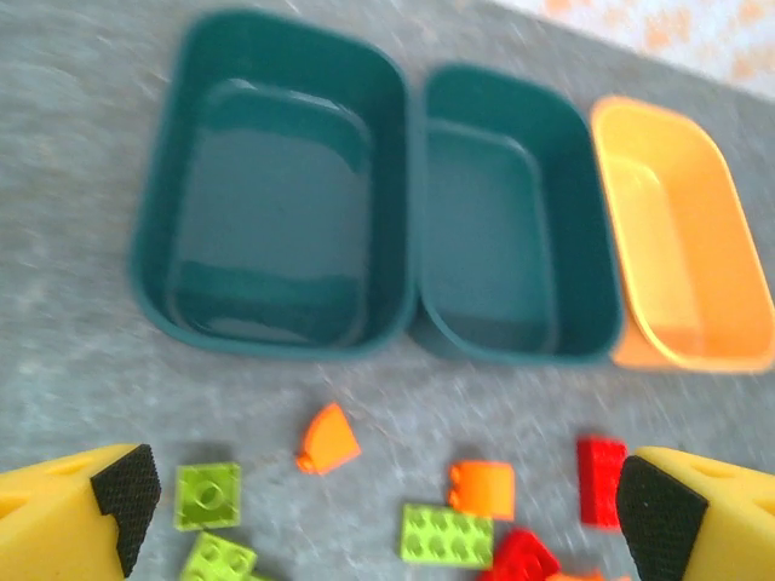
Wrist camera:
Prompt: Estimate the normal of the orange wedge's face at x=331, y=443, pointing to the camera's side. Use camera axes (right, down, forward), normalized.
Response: [0.32, -0.33, -0.89]

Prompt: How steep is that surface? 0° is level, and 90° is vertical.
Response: 0 degrees

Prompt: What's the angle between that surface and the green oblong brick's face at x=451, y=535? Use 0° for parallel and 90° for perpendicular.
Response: 1 degree

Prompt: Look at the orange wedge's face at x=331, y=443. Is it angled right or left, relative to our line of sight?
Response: right

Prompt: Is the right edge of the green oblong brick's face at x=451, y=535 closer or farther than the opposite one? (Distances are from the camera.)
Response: farther

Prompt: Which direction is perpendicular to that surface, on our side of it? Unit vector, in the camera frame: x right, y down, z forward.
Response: [0.32, -0.35, -0.88]

